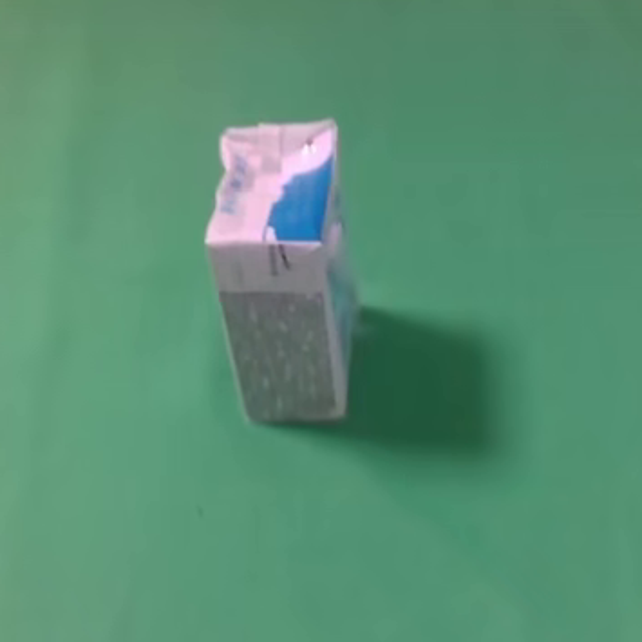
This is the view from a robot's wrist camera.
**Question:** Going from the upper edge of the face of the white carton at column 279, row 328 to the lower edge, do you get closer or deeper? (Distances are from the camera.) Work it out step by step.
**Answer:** Normal (right, down, forward): x=-0.05, y=0.76, z=-0.65
Result: deeper

